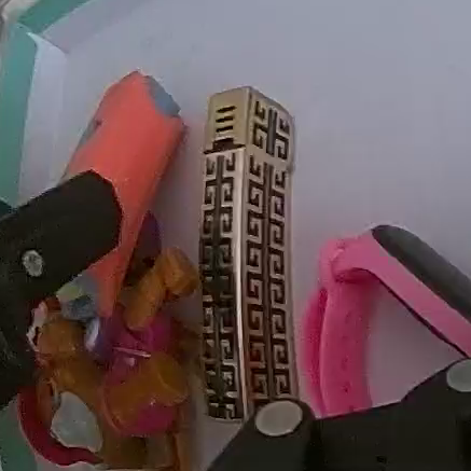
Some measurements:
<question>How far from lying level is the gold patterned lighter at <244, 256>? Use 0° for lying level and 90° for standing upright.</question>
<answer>2 degrees</answer>
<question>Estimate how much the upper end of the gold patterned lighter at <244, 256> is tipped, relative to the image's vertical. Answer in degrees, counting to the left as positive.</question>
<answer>1</answer>
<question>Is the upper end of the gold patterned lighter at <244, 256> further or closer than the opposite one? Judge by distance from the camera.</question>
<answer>Further</answer>
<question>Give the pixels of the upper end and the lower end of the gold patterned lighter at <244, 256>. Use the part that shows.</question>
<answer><251, 88> and <258, 423></answer>
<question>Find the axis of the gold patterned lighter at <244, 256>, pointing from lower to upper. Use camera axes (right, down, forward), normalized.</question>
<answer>x=0.03, y=-0.99, z=0.17</answer>
